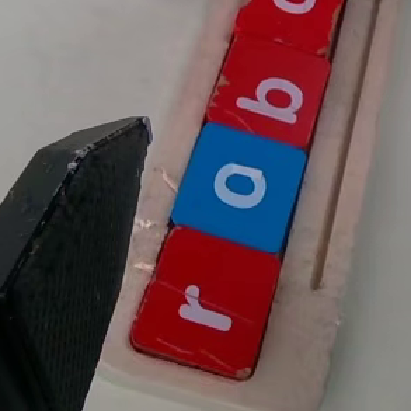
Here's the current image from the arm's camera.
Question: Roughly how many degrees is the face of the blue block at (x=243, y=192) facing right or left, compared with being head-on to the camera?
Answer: 4° right

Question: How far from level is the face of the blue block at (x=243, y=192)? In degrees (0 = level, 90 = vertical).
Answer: 2°

